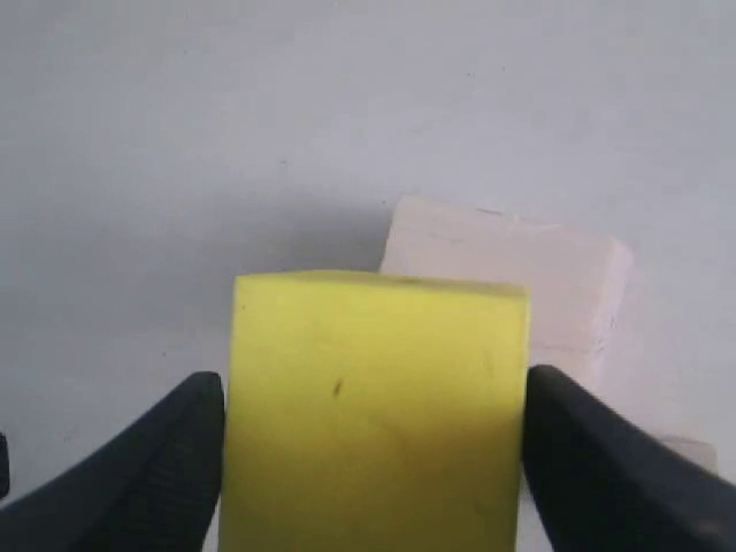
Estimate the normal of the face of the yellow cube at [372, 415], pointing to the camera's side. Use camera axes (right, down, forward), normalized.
(-0.02, -0.01, -1.00)
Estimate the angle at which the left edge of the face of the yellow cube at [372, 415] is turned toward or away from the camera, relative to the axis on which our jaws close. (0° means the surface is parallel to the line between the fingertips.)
2 degrees away
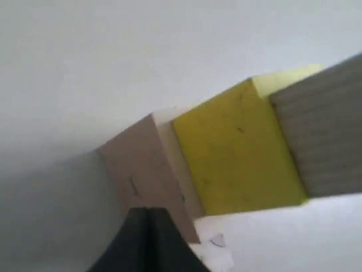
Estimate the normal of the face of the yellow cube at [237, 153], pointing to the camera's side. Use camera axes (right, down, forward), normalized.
(-0.71, 0.21, -0.67)
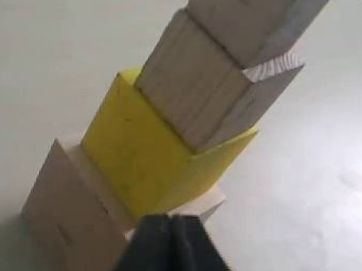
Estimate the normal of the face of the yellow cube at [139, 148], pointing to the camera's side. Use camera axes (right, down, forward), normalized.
(-0.61, 0.29, -0.74)
